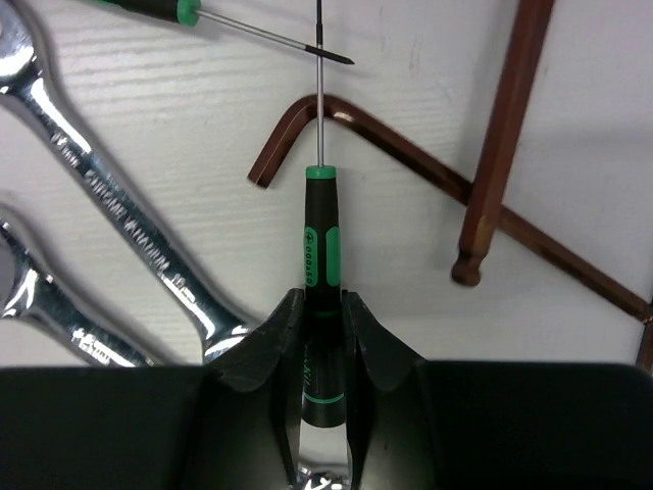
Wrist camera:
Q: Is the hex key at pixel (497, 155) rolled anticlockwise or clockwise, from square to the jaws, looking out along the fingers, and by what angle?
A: 14° clockwise
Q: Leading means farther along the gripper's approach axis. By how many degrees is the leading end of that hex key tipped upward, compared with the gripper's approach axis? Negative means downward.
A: 52
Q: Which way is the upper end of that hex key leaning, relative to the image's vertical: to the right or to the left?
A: right
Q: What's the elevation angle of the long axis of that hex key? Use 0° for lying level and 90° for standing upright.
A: 4°
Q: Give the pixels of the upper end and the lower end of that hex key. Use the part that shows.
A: (537, 0) and (463, 285)
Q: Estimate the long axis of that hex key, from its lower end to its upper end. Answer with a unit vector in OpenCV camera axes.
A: (0.18, -0.96, -0.20)
